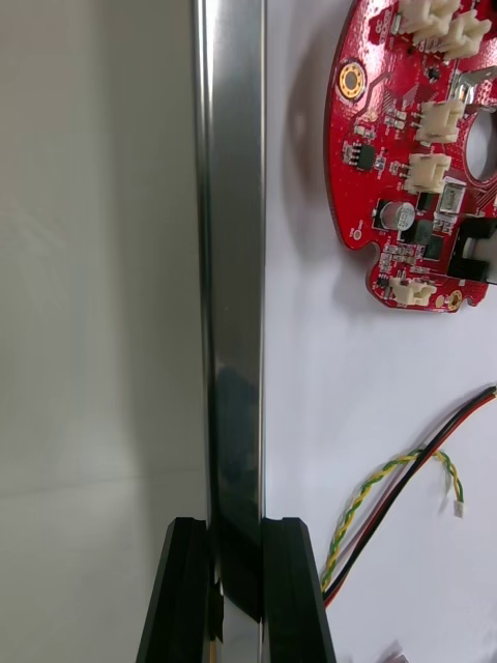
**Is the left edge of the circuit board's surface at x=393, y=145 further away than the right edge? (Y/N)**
N

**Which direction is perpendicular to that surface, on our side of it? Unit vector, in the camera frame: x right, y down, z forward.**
x=0.32, y=0.34, z=-0.88

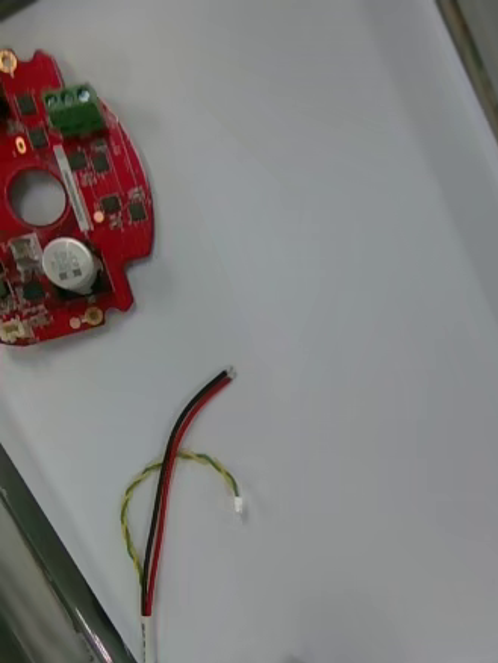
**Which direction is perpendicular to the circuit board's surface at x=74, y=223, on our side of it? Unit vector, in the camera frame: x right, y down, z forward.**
x=-0.02, y=-0.09, z=-1.00

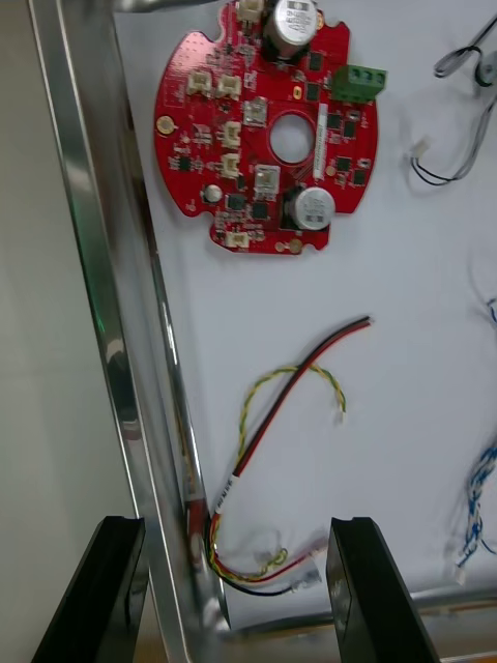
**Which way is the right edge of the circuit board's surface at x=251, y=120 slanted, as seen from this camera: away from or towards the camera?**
Away.

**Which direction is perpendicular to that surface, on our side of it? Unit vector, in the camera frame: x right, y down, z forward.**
x=0.22, y=0.25, z=-0.94

